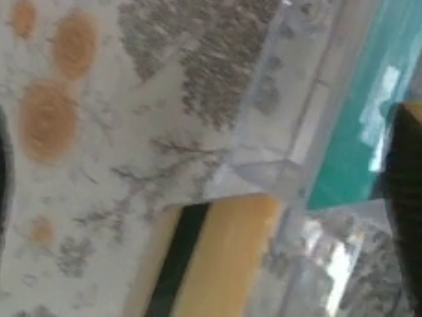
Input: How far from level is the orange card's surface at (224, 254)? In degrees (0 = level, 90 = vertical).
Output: 73°
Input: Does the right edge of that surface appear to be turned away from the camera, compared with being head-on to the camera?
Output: yes
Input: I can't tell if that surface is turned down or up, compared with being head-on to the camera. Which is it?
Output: down
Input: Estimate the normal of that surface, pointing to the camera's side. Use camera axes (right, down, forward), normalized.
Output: [0.61, 0.48, -0.63]
